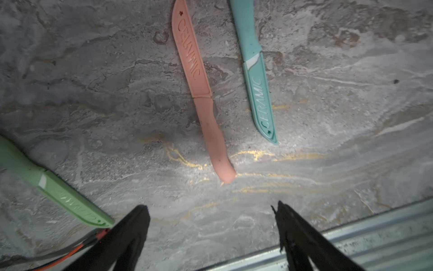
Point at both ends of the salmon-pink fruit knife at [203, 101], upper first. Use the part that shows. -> [174, 0] and [227, 183]
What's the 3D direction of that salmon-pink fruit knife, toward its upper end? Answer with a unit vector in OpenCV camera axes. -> x=-0.28, y=-0.92, z=-0.28
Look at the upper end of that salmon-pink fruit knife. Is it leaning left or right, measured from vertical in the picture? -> left
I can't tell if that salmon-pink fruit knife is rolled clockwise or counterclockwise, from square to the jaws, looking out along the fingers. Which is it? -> counterclockwise
